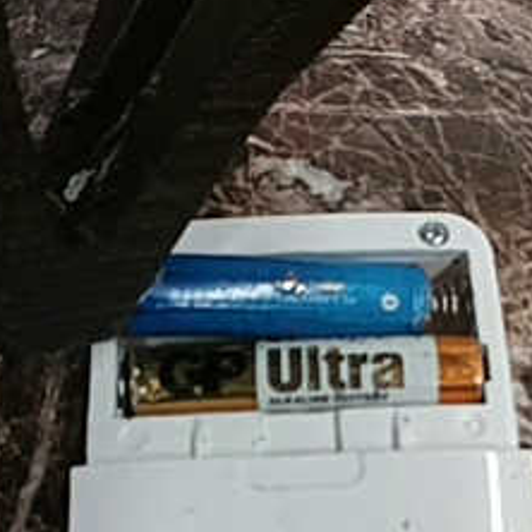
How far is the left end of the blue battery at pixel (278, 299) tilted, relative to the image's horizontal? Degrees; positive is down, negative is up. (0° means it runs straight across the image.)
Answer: 2
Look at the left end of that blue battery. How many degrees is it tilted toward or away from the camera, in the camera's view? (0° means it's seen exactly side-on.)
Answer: 1 deg toward the camera
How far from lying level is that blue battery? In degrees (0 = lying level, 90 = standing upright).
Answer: 3 deg
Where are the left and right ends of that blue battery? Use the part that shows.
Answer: (124, 307) and (432, 297)
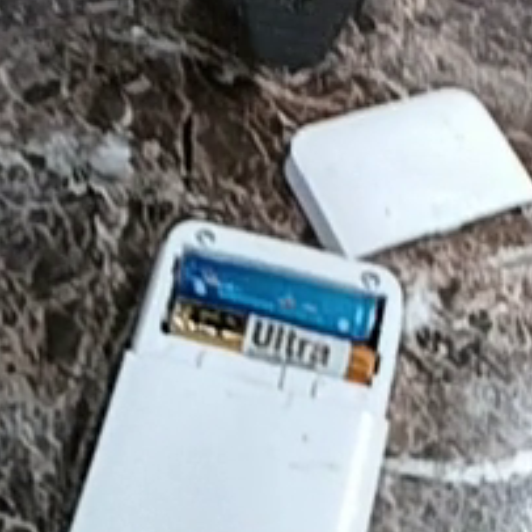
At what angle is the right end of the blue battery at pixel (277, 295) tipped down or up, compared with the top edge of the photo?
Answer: 13 deg down
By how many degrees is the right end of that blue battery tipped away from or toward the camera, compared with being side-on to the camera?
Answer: 1 deg away from the camera
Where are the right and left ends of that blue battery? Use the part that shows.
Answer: (377, 320) and (176, 272)
